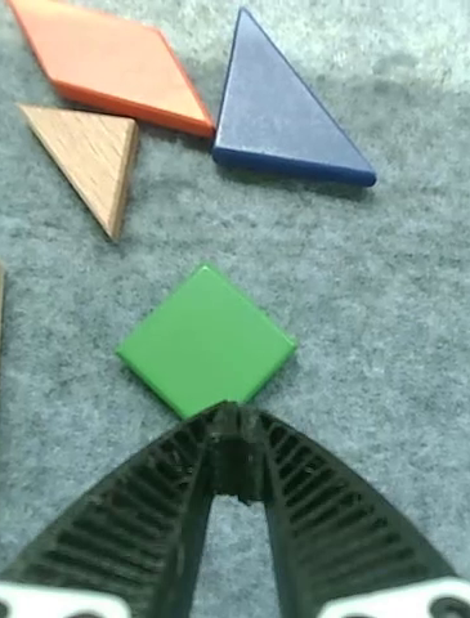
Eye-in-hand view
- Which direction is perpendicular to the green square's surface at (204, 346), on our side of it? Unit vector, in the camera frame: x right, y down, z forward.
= [-0.03, -0.18, -0.98]
